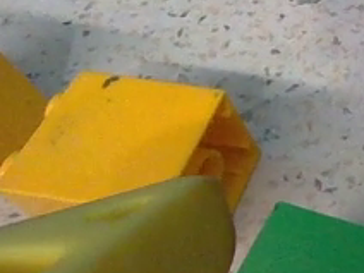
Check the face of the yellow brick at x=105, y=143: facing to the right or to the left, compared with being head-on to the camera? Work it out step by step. Normal (right, down, forward): (-0.36, -0.48, -0.80)
Result: left
